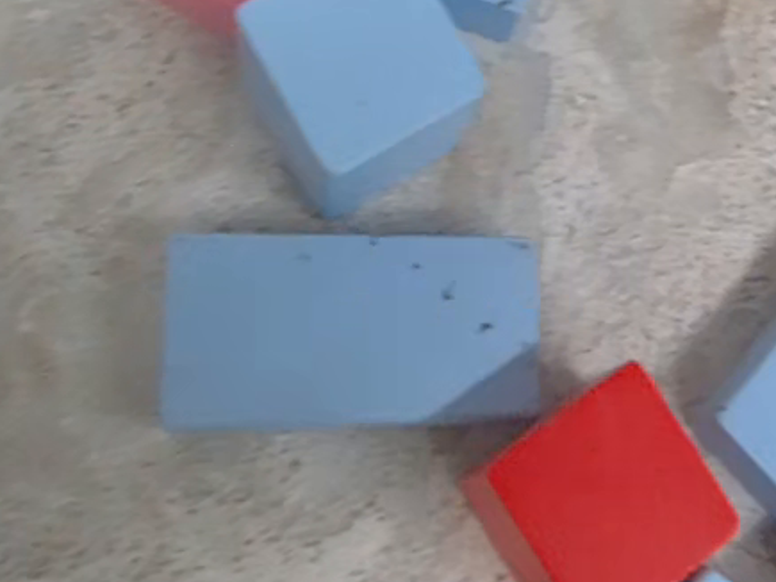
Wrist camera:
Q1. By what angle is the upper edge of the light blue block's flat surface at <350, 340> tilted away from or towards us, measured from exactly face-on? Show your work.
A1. Normal (right, down, forward): x=0.08, y=-0.14, z=-0.99
Result: away from us by 6°

